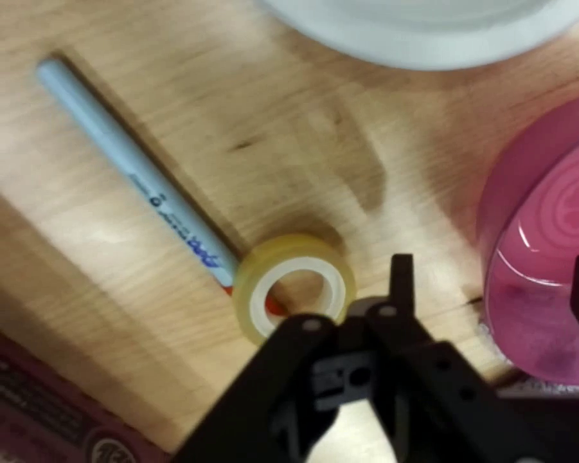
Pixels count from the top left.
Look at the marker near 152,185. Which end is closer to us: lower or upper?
upper

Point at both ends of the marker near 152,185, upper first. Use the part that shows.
43,60 and 240,285

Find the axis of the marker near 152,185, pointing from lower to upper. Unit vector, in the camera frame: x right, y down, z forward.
(-0.54, -0.75, -0.38)

